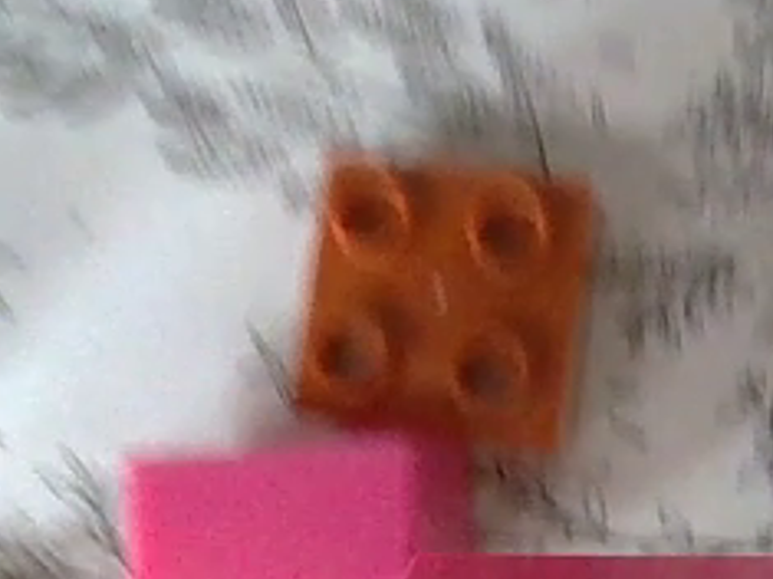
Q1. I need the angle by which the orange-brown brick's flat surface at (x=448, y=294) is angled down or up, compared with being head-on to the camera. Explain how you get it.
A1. Normal (right, down, forward): x=-0.23, y=-0.12, z=-0.97
Result: up by 7 degrees

